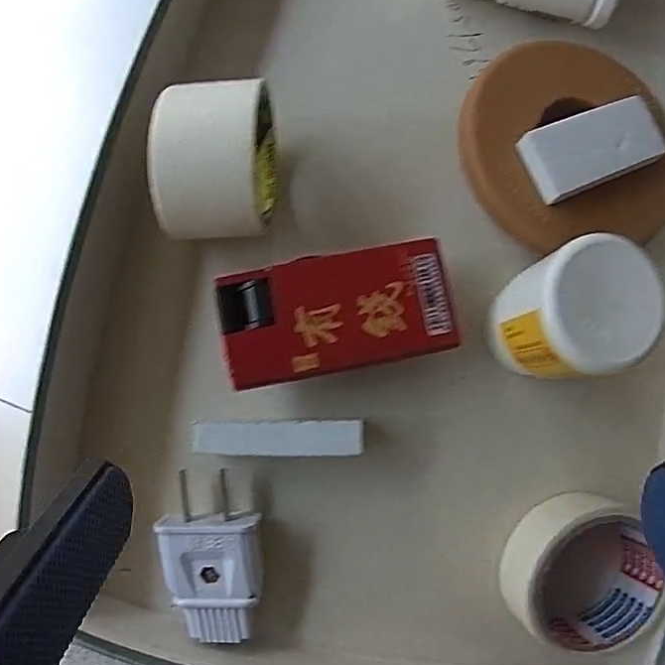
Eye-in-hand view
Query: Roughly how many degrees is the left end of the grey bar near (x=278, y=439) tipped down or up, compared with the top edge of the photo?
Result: Down by 1°.
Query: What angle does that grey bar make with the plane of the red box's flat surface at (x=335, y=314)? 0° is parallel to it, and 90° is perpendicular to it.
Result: 5°.
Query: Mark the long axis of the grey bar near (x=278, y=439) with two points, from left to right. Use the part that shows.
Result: (x=191, y=440) and (x=364, y=436)
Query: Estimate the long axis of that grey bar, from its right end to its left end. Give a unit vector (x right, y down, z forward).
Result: x=-1.00, y=0.04, z=0.04
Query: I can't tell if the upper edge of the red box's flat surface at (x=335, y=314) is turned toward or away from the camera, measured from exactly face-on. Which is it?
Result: Away.
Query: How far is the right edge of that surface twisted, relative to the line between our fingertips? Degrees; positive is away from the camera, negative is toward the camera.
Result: 6
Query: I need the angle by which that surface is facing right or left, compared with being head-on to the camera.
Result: Right by 2°.
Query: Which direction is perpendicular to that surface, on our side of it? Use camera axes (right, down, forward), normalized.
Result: x=0.03, y=-0.12, z=-0.99
